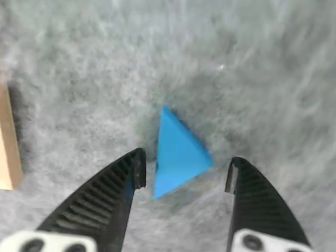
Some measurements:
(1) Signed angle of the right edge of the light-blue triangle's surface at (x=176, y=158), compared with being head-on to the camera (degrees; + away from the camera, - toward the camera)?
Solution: -4
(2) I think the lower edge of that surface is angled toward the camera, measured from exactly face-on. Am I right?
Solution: Nope
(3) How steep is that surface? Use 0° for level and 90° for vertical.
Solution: 3°
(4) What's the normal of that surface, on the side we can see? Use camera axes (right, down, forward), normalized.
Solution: x=-0.08, y=0.47, z=-0.88
